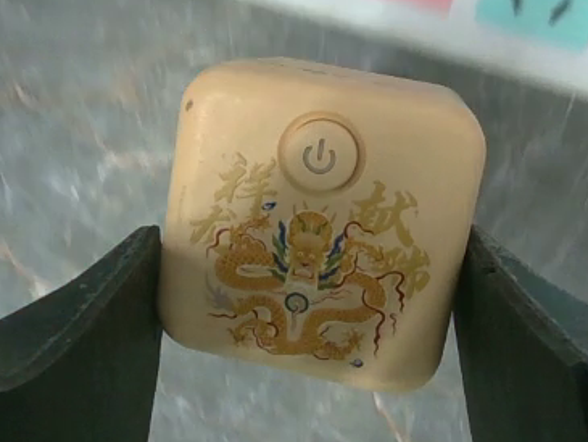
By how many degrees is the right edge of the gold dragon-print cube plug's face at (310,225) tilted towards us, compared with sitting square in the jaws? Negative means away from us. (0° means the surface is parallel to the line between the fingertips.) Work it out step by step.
Normal (right, down, forward): (-0.09, 0.23, -0.97)
Line between the fingertips: (1.00, 0.00, -0.04)
Result: 3
